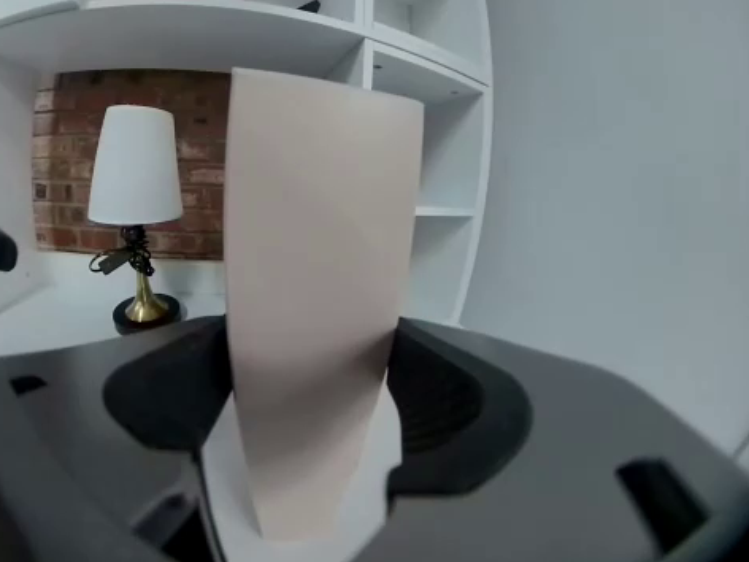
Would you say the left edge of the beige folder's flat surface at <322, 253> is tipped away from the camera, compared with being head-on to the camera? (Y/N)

N

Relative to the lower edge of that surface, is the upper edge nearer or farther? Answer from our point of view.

nearer

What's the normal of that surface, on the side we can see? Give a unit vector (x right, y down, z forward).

x=0.48, y=0.40, z=-0.78

